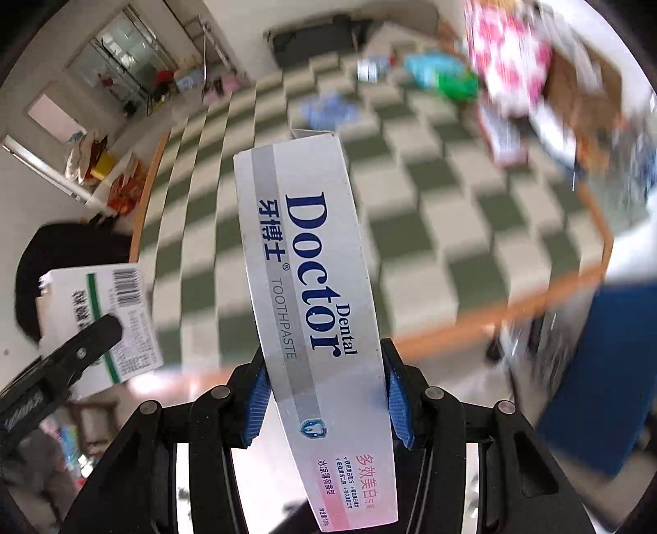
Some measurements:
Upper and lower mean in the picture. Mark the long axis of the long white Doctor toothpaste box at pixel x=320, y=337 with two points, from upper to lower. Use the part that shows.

x=285, y=139 and x=362, y=529

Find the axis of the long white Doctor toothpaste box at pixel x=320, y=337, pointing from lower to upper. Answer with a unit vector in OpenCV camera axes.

x=-0.18, y=-0.98, z=0.03

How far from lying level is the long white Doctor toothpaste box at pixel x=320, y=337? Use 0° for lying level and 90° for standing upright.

20°

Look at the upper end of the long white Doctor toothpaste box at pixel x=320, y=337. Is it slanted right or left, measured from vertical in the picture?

Left

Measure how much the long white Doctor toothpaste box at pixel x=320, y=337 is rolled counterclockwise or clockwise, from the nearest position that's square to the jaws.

11° counterclockwise

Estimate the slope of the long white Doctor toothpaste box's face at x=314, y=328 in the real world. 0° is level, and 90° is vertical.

24°

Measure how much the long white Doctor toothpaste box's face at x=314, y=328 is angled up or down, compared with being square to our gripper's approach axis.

14° up

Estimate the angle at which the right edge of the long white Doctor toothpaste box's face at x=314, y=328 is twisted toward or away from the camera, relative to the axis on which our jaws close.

2° away from the camera

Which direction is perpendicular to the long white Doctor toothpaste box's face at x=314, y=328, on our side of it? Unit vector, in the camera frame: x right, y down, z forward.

x=0.05, y=-0.04, z=-1.00

